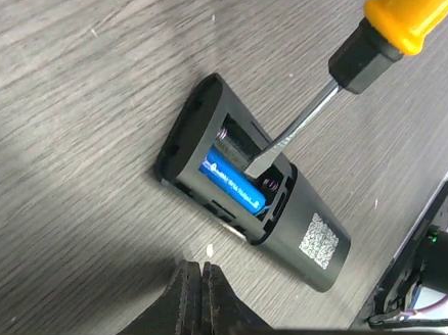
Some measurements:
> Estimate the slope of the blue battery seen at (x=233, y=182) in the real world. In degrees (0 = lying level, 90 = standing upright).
1°
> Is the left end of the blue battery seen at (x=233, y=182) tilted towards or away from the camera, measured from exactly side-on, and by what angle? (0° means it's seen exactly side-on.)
towards by 49°
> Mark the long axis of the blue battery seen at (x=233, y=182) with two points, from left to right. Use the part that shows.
(x=203, y=157) and (x=262, y=208)
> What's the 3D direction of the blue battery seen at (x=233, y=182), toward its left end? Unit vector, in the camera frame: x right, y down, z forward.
(-0.53, -0.46, -0.72)
